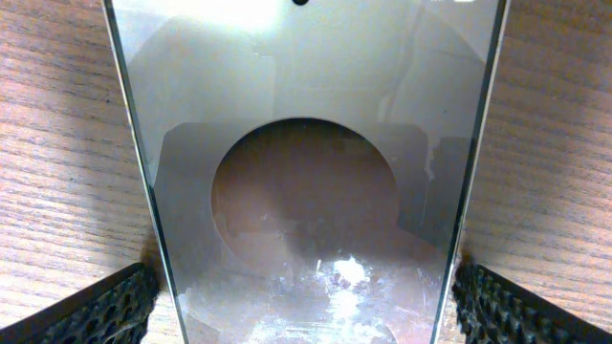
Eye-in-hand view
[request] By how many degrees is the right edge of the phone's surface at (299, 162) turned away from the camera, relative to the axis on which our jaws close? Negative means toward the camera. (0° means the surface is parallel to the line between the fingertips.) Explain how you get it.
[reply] Normal (right, down, forward): x=-0.01, y=0.38, z=-0.92
Line between the fingertips: x=1.00, y=0.01, z=-0.01
Result: 0
